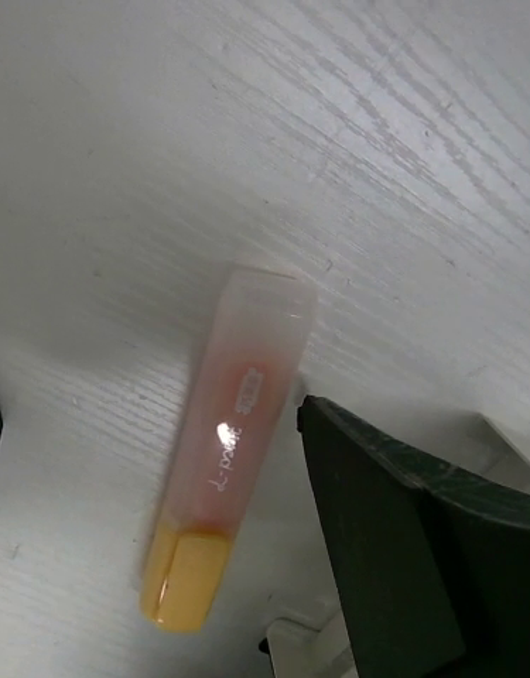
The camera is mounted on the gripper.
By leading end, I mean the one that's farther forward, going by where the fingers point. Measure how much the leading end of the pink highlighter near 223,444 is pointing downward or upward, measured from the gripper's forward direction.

59° up

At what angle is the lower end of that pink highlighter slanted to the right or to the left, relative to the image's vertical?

17° left

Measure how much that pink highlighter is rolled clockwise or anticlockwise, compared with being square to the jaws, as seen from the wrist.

16° clockwise

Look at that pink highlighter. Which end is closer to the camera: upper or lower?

upper

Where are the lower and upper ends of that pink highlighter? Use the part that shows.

164,629 and 276,273

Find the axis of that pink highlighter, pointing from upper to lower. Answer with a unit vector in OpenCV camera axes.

x=-0.29, y=0.92, z=0.27

